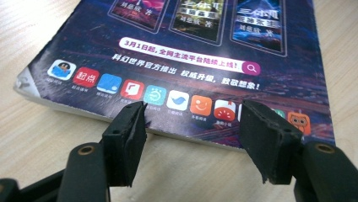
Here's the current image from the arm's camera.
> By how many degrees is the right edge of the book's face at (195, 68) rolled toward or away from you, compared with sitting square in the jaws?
away by 3 degrees
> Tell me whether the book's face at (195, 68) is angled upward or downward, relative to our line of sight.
up
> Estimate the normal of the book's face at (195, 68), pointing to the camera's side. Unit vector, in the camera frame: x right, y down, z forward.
(0.05, -0.43, -0.90)
